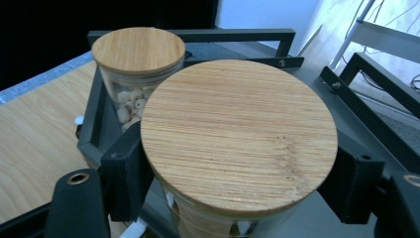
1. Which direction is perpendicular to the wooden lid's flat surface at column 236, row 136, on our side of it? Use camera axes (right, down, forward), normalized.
x=0.02, y=-0.65, z=-0.76
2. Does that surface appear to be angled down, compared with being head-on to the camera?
no
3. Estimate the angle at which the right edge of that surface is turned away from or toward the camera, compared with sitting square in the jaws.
0 deg
